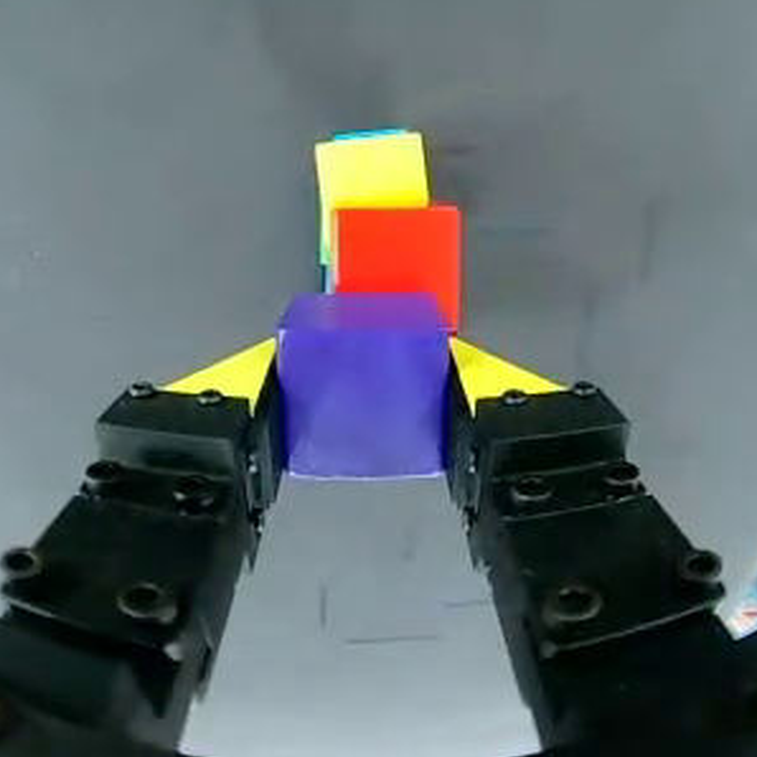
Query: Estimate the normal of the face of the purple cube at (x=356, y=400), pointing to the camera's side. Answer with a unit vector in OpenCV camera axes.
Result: x=0.01, y=0.33, z=-0.95
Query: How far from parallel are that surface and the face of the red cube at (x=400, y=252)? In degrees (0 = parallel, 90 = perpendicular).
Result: 3°
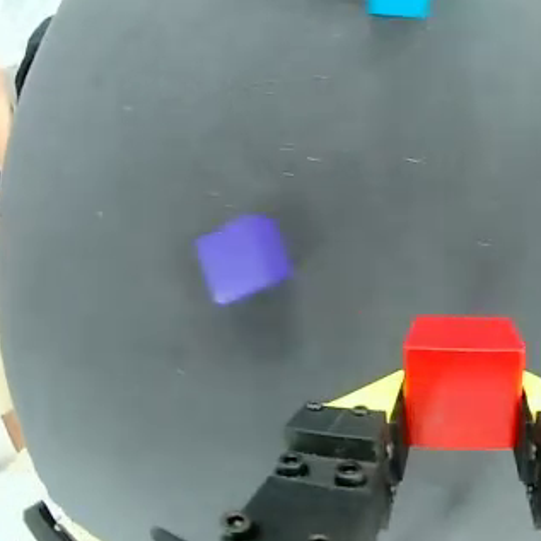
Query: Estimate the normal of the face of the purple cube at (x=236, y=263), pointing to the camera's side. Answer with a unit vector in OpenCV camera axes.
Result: x=-0.30, y=0.07, z=-0.95
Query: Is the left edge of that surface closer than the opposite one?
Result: No
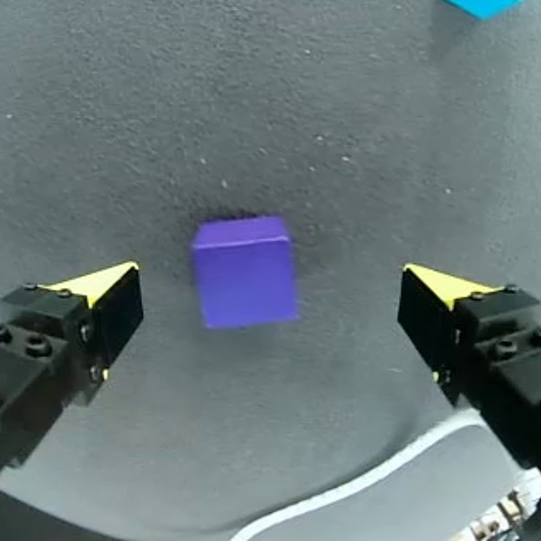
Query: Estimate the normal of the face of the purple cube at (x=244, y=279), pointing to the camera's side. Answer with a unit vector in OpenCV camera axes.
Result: x=0.09, y=0.36, z=-0.93
